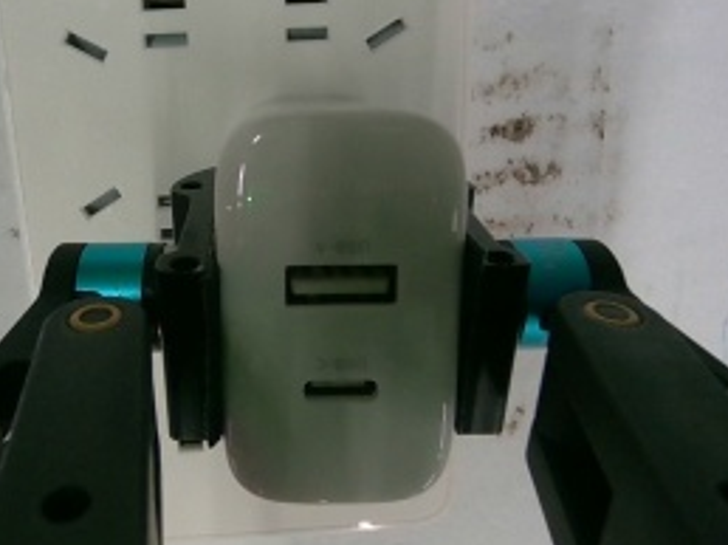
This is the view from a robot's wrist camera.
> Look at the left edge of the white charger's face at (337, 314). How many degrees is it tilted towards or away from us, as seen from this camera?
7 deg towards us.
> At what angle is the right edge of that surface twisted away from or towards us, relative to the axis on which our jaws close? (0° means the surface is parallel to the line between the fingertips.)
1 deg towards us.
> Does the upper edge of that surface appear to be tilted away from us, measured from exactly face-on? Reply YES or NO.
NO
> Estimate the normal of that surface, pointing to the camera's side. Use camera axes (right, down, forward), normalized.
x=0.17, y=0.23, z=-0.96
